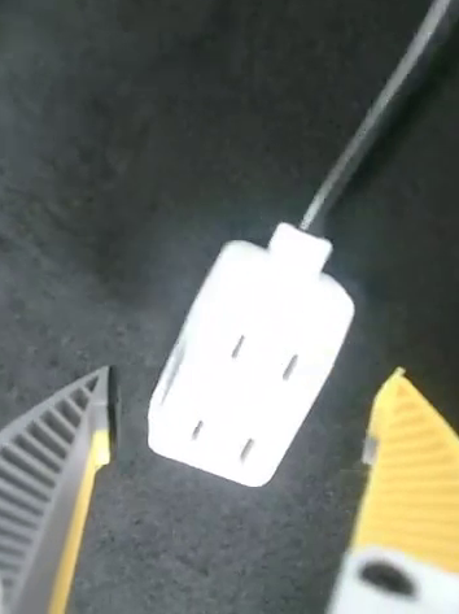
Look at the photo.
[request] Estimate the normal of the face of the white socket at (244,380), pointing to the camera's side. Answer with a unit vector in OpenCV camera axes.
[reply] [0.05, 0.27, -0.96]
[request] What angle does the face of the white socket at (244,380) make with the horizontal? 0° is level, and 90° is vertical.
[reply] 5°
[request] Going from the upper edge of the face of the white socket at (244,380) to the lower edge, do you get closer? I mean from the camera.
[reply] No
